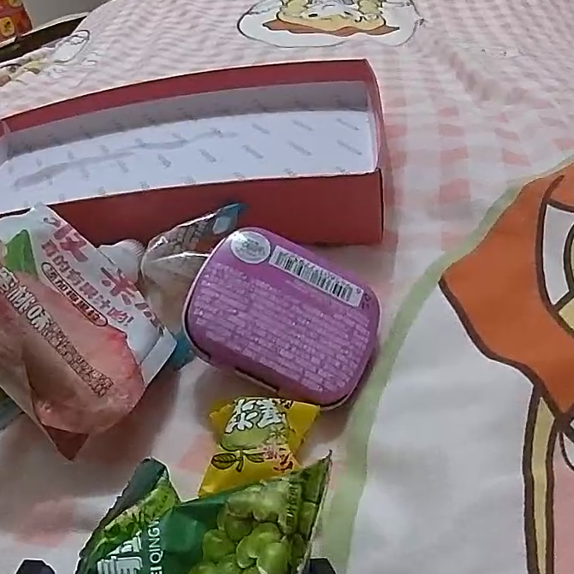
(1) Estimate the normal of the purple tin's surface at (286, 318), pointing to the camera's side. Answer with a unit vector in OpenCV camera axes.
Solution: x=0.27, y=-0.41, z=-0.87
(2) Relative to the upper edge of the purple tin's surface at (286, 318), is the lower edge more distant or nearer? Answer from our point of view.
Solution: Nearer
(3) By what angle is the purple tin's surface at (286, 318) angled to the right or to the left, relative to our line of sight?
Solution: Right by 17°
